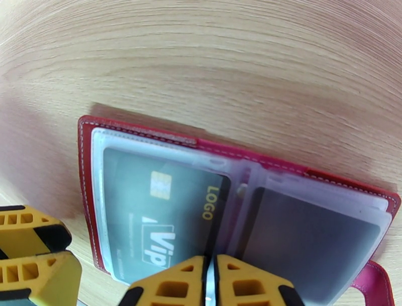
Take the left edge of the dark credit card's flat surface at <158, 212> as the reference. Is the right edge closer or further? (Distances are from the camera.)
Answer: closer
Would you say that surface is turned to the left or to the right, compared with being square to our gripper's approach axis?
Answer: left
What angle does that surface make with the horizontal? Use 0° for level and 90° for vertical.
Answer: 2 degrees
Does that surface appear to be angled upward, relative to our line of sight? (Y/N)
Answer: N
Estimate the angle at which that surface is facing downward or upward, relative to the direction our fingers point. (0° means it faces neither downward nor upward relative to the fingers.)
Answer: up by 12 degrees
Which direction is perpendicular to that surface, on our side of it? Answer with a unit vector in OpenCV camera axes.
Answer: (-0.21, 0.25, -0.95)
